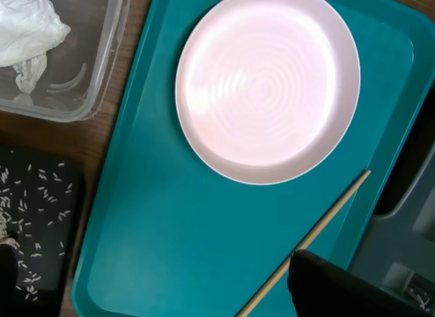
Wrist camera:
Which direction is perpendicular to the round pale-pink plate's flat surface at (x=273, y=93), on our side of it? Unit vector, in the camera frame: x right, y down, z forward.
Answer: (0.33, 0.21, -0.92)
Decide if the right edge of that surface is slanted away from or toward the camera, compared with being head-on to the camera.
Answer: away from the camera
